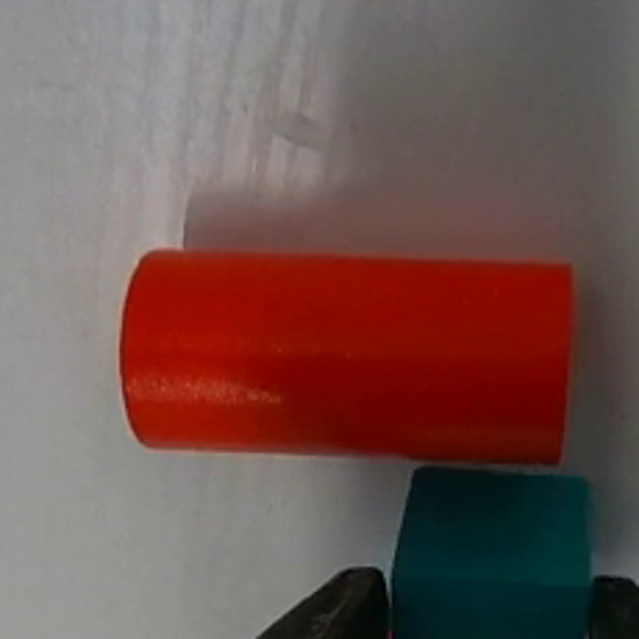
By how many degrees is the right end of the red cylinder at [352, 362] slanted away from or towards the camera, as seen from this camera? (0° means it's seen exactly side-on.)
8 deg towards the camera
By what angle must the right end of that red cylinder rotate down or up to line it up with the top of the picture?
turn it 3 deg up
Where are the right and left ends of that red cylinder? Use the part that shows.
[570, 372] and [121, 351]
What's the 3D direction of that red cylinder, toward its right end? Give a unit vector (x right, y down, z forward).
[0.99, 0.04, -0.16]
